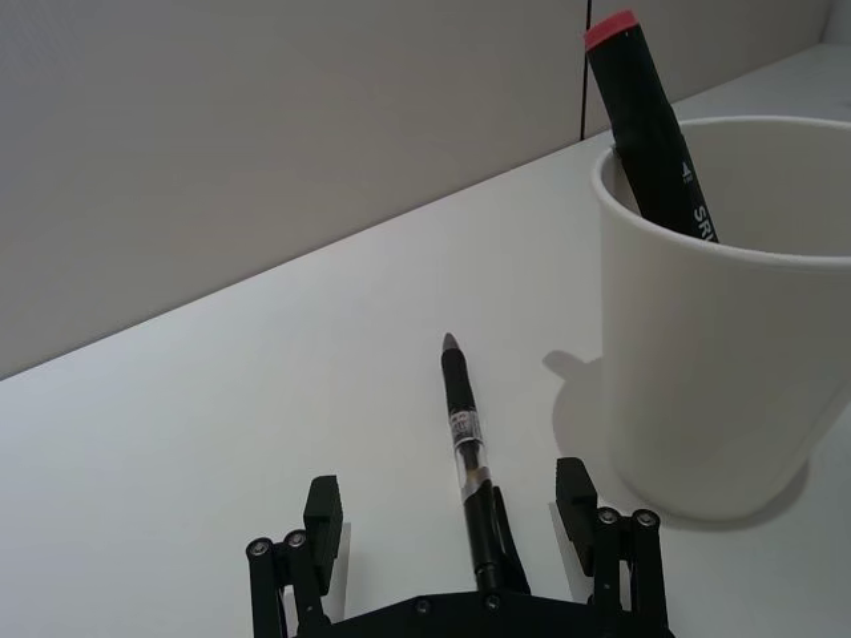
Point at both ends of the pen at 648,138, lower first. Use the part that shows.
690,250 and 603,20
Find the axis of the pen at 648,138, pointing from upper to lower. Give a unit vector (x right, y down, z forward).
(0.44, 0.87, 0.22)
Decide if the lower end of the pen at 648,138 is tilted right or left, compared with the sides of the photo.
right
